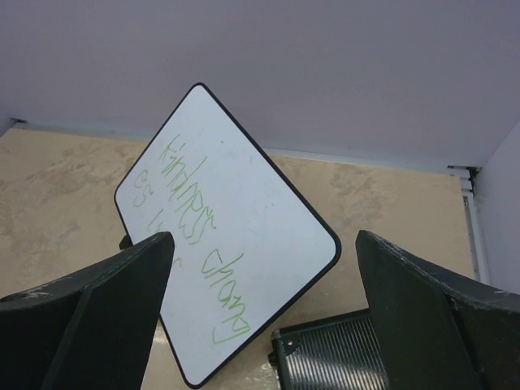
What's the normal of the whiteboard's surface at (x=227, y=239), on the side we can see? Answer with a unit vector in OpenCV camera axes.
[-0.57, -0.23, -0.79]
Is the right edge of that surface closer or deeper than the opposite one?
closer
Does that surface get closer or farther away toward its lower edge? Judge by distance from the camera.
closer
